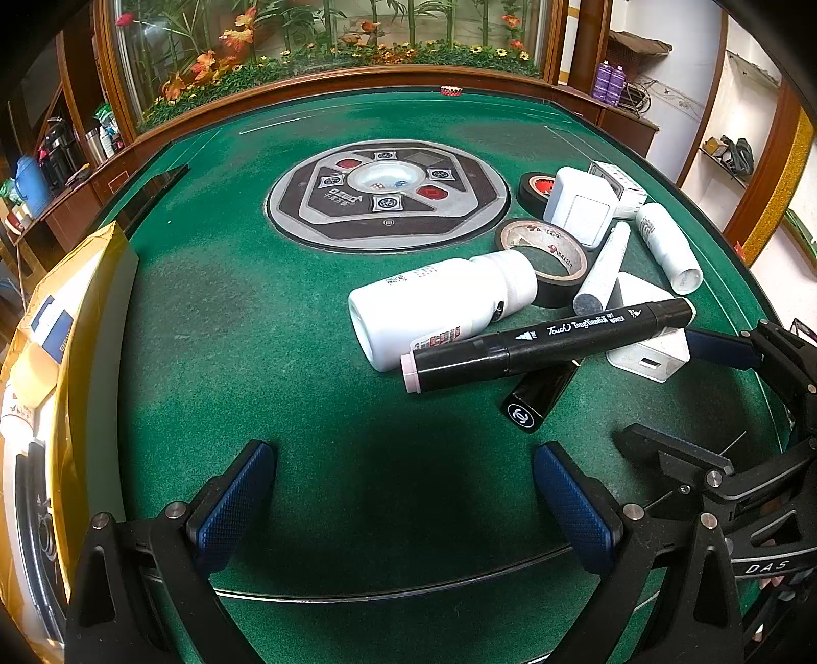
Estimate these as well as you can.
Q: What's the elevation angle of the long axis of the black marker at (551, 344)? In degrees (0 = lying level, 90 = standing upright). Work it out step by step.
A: Ends: left (402, 376); right (694, 310)
Axis, right to left (right, down, forward): x=-0.98, y=0.20, z=-0.02
Up: x=0.01, y=-0.58, z=-0.82
Result: 6 deg
